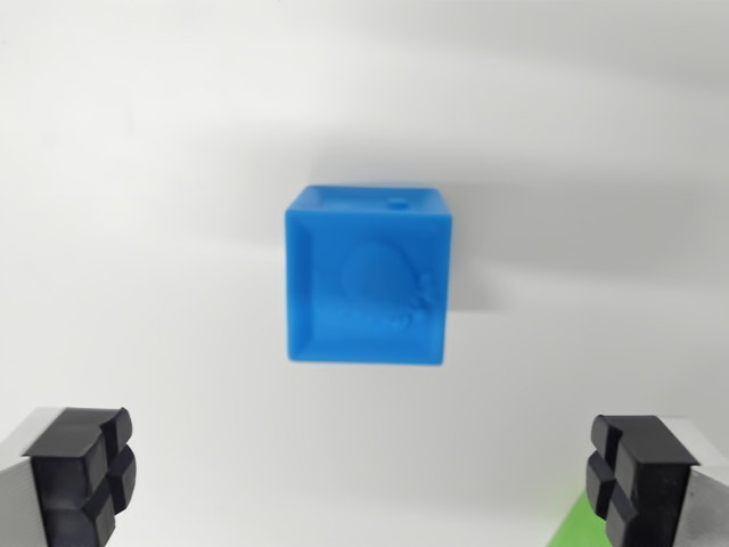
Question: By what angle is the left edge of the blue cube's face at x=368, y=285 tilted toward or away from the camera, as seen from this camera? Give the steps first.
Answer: Normal (right, down, forward): x=-0.03, y=0.30, z=-0.95
Result: 1 deg away from the camera

